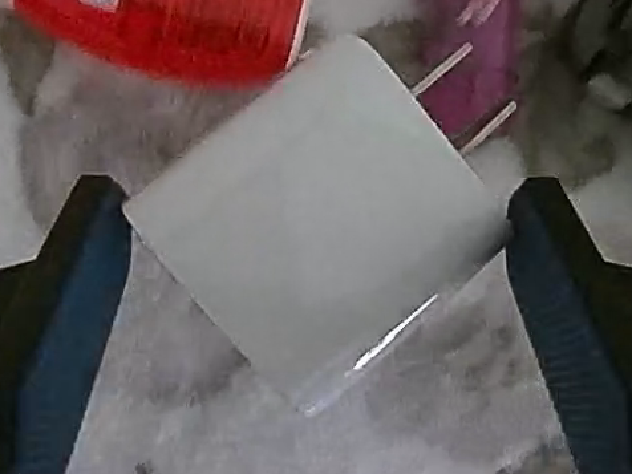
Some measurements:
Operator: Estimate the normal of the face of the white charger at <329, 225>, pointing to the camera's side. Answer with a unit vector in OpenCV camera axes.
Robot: x=0.10, y=0.12, z=-0.99
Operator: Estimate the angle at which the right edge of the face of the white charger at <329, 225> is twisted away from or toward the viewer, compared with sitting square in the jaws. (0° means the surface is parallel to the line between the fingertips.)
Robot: Away by 5 degrees
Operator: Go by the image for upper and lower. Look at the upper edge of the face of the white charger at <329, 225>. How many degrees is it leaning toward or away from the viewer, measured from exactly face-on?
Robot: Toward by 6 degrees
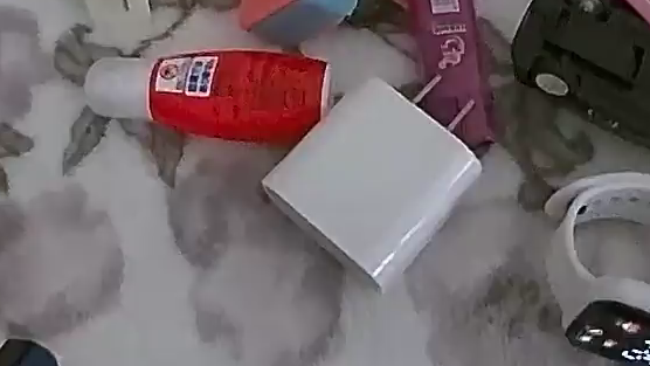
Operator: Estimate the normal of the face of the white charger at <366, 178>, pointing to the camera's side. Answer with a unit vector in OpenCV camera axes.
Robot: x=-0.12, y=-0.32, z=-0.94
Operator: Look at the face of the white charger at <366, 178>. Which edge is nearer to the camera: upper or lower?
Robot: Lower
